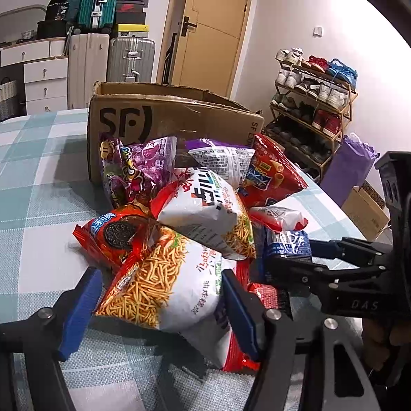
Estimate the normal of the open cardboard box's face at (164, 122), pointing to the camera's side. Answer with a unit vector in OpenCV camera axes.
(0.45, 0.64, -0.62)

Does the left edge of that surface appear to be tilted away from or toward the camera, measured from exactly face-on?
toward the camera

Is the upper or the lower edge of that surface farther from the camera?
the lower edge

